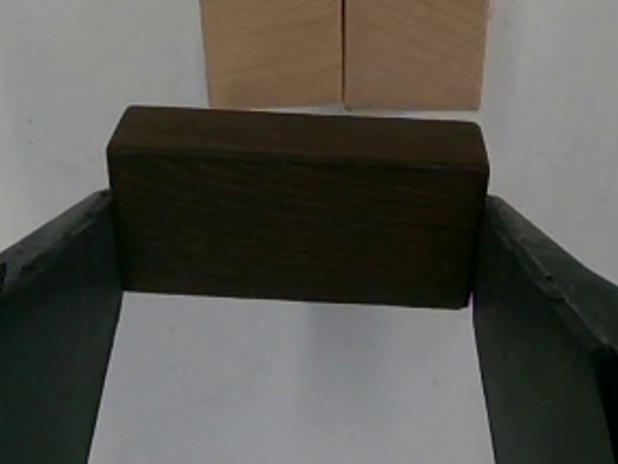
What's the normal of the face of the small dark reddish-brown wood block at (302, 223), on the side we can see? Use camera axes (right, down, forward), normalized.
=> (-0.11, 0.58, -0.80)
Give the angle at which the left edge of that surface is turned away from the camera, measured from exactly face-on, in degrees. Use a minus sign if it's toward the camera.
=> 8
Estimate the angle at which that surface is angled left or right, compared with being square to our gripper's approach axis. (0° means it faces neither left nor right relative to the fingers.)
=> left by 5 deg
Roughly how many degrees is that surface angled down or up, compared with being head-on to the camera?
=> down by 35 deg
